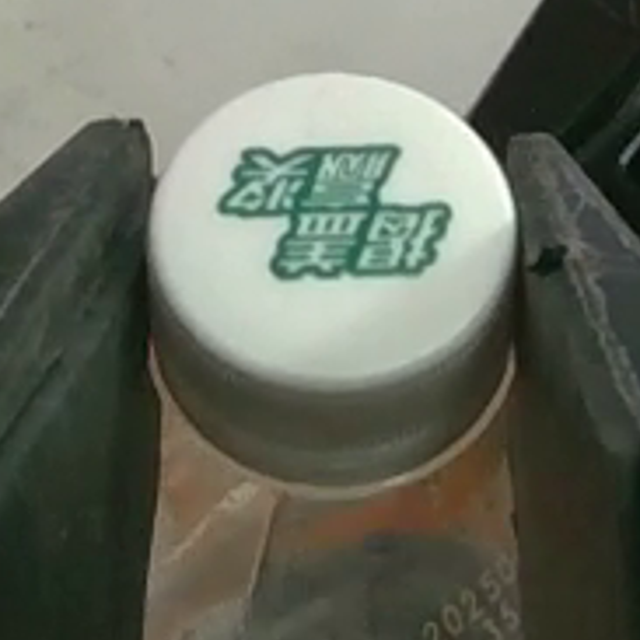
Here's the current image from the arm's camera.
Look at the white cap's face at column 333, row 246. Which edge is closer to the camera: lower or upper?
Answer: Lower
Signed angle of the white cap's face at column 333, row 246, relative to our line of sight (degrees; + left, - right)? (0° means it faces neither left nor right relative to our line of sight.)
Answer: 1
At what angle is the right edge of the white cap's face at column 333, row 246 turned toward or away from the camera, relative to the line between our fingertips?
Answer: Away by 1 degree
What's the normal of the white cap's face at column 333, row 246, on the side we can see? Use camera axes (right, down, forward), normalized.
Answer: (-0.03, -0.45, -0.89)
